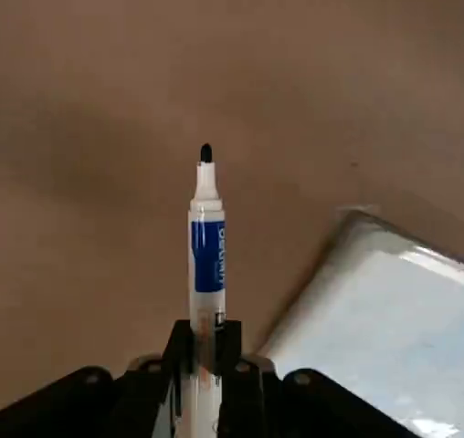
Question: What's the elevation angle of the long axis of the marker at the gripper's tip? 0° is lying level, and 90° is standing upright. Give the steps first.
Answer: Ends: upper 206,144; lower 205,437
Axis, lower to upper (right, down, forward): [0.01, -1.00, -0.05]
Up: [0.08, 0.46, -0.88]
Result: 25 degrees.

